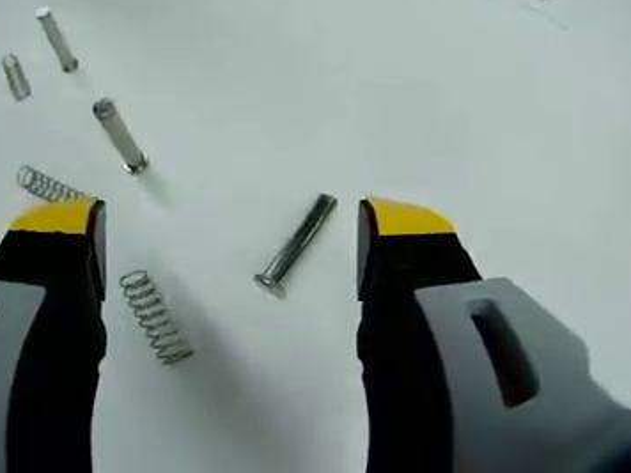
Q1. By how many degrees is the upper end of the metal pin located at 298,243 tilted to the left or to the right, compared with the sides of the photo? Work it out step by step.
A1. Ends: upper 330,196; lower 263,288
Result: right by 36°

